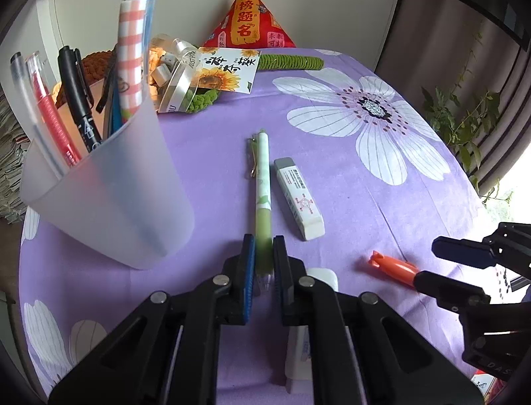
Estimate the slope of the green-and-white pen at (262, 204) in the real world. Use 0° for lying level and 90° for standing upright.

2 degrees

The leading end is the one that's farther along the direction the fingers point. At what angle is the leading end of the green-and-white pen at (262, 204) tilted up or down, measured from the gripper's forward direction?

Up by 41 degrees

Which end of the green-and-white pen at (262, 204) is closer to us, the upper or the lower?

Lower

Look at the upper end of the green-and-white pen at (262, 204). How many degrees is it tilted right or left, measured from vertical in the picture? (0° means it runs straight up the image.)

Left by 1 degree

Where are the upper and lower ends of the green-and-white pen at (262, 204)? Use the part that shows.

(261, 130) and (264, 278)

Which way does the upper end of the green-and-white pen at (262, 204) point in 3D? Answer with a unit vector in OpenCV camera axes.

x=-0.03, y=-0.86, z=0.51

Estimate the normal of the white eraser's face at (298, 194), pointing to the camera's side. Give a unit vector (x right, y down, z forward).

x=0.08, y=-0.48, z=-0.87

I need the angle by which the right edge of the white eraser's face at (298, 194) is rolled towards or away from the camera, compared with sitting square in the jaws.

Away by 4 degrees

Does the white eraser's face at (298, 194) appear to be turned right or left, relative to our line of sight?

Right

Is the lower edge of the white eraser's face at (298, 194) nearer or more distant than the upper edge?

Nearer

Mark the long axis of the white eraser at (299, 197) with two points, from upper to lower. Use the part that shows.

(280, 157) and (316, 238)

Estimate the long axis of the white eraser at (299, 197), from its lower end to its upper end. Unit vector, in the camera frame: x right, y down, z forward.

x=-0.31, y=-0.85, z=0.42

